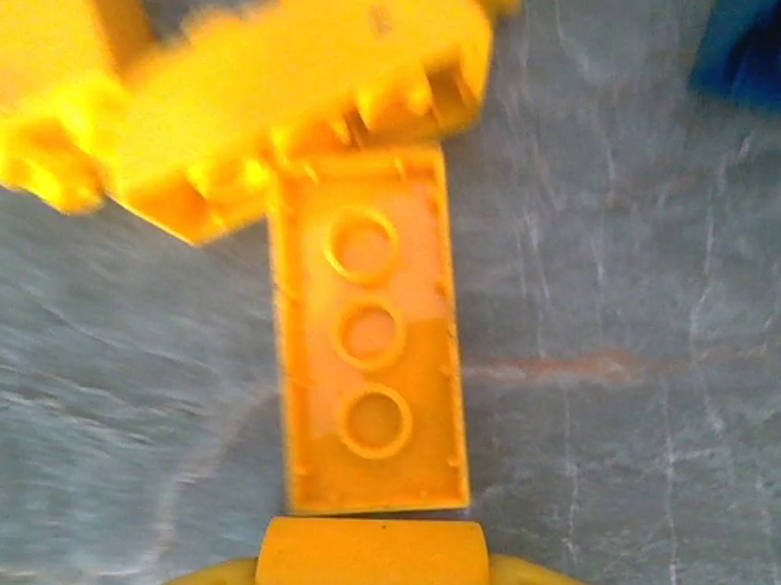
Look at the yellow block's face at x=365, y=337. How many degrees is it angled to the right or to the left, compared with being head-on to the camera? 4° left
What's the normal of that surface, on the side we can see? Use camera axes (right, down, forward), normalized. (-0.04, -0.15, -0.99)
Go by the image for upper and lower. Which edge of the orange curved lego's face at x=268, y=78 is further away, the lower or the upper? upper
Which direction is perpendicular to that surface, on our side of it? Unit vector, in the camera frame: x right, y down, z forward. (-0.05, -0.10, -0.99)
